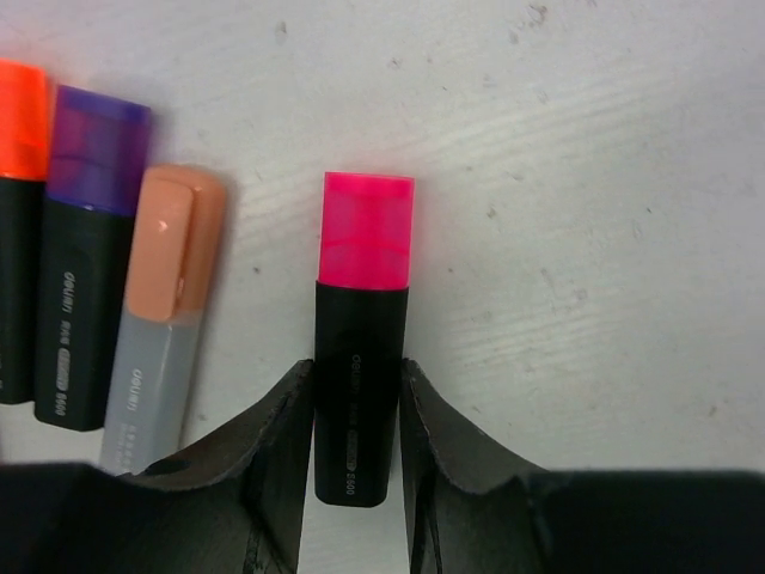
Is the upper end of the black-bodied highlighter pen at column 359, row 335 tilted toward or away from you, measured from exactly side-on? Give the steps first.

Ends: upper column 367, row 174; lower column 351, row 506
Axis, lower to upper (right, down, forward): [0.06, -0.98, -0.19]
Result: Toward me.

